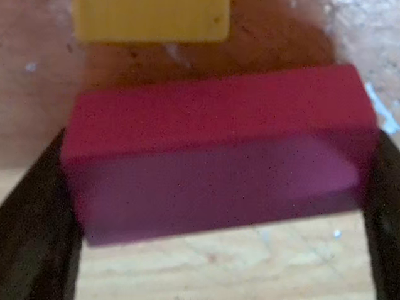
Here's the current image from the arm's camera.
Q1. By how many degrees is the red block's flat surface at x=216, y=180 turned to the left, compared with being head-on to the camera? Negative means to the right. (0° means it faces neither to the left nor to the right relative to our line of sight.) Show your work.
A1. Normal (right, down, forward): x=0.03, y=0.74, z=-0.67
Result: -5

